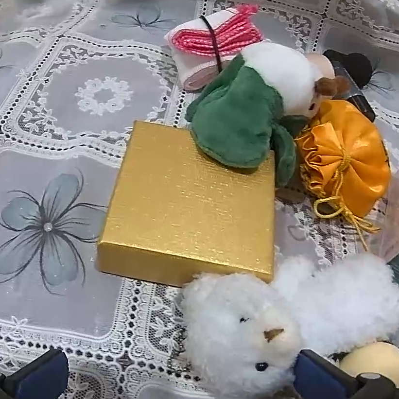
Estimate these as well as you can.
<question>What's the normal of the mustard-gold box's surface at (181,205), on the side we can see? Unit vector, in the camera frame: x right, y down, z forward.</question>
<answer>x=0.20, y=-0.53, z=-0.82</answer>
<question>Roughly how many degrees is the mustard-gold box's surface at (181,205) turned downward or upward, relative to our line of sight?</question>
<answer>Upward by 32°.</answer>
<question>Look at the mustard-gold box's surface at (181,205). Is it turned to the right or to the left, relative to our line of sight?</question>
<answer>To the right.</answer>
